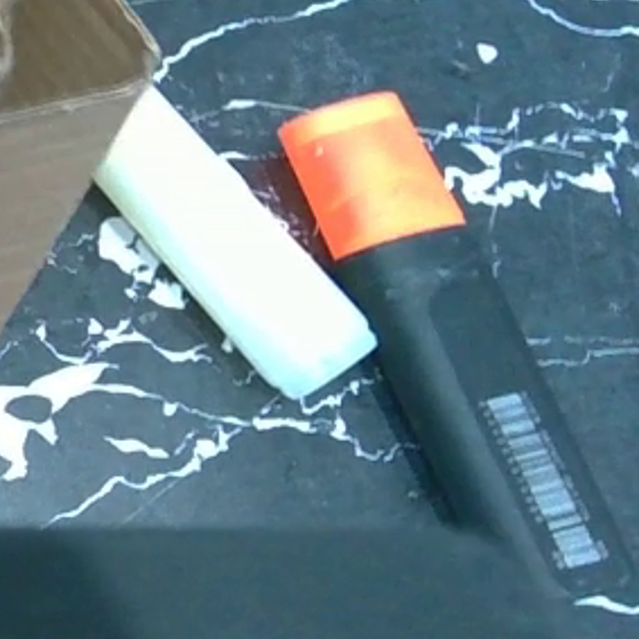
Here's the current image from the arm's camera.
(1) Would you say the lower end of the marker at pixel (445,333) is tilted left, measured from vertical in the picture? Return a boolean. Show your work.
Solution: Ends: lower (574,597); upper (334,102)
Result: False
